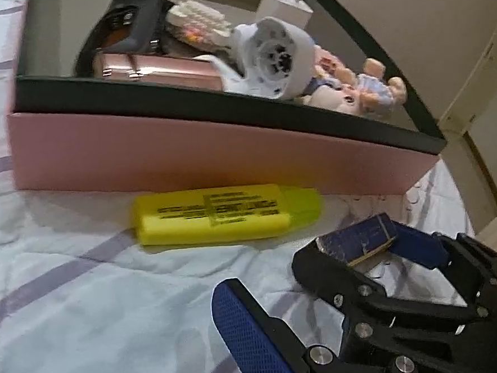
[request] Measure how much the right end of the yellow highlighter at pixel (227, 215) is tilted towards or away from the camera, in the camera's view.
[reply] away from the camera by 33 degrees
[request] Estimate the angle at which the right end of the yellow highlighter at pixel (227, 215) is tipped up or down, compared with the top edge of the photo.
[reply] up by 3 degrees
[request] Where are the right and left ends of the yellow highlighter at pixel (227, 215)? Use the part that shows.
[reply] (321, 209) and (132, 219)
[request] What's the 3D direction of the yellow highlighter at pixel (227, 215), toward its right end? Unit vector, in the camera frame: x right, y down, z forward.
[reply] (0.83, -0.01, 0.56)
